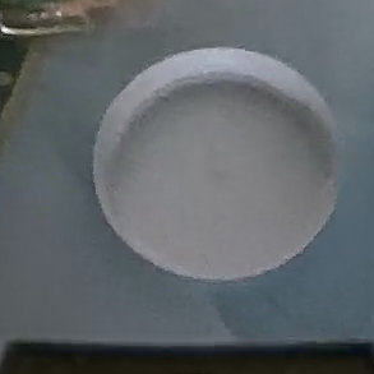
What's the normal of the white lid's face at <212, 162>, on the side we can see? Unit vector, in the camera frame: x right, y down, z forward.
[-0.04, 0.04, -1.00]
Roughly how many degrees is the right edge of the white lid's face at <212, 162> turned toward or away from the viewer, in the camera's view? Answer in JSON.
{"direction": "toward", "degrees": 1}
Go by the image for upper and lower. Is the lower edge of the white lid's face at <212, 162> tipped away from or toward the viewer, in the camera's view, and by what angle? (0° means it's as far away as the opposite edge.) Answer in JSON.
{"direction": "away", "degrees": 1}
